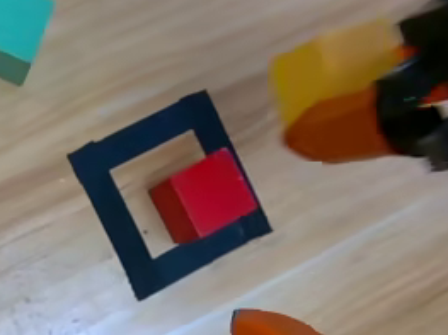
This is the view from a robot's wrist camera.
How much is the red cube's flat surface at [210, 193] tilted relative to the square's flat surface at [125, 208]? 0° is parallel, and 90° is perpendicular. 3 degrees.
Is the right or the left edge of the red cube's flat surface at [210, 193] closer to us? The left edge.
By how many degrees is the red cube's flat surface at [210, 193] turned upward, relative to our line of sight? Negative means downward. 7
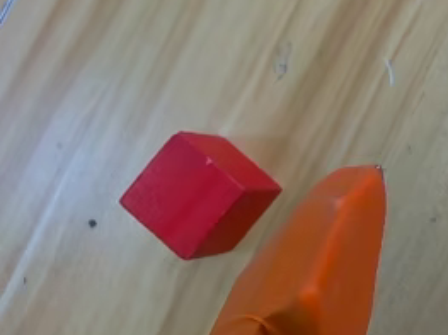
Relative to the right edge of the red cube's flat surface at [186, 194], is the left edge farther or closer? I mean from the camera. Farther.
